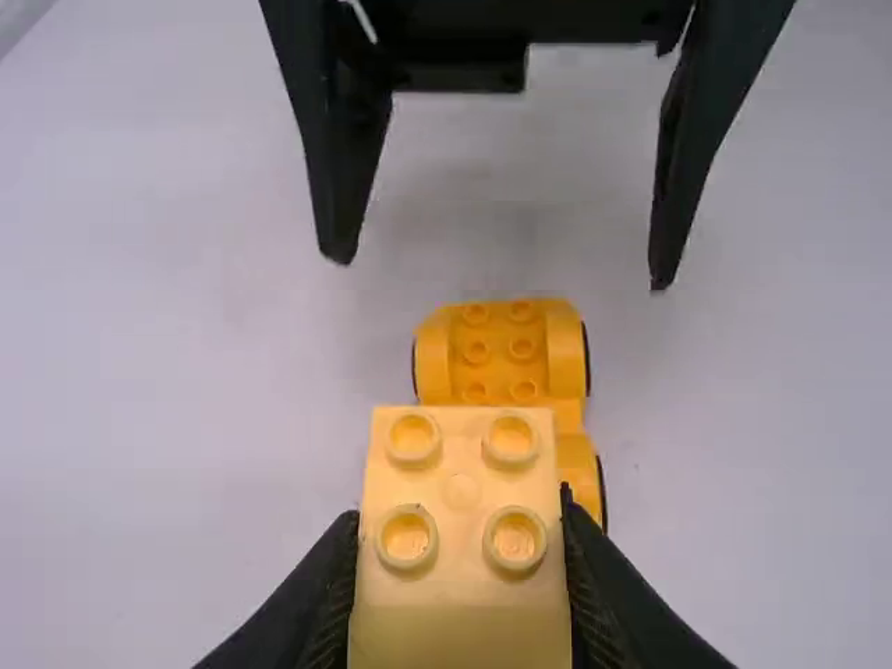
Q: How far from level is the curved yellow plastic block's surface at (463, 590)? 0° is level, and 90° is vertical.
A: 10 degrees
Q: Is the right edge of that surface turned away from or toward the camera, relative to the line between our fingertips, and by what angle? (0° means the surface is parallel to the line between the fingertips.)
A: 0 degrees
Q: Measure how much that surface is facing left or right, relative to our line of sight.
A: 0 degrees
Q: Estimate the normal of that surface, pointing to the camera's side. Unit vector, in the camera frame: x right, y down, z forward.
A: x=-0.03, y=-0.47, z=-0.88
